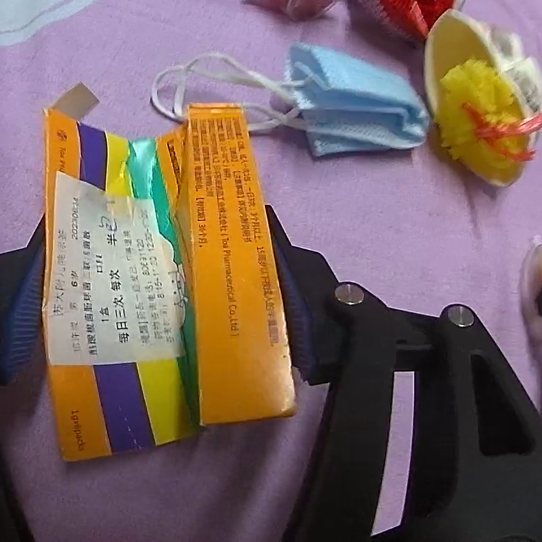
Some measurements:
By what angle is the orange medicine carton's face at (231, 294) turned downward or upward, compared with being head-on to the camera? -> 20° up
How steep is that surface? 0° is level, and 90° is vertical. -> 14°
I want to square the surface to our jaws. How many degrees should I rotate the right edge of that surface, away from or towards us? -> Turn it 7° away from us
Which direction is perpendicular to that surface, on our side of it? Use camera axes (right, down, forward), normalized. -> (0.13, -0.39, -0.91)
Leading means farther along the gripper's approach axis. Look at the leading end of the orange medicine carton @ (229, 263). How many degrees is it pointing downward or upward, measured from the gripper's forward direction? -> 29° up
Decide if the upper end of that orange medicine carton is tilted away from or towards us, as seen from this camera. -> Away
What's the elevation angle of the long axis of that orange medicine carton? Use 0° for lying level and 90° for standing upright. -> 10°
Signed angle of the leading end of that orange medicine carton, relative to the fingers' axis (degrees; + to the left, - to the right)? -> 1
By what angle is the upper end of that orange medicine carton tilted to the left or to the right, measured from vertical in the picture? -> 7° left
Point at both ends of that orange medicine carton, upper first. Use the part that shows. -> (208, 102) and (245, 421)
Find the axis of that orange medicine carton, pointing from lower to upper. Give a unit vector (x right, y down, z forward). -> (-0.17, -0.91, 0.37)
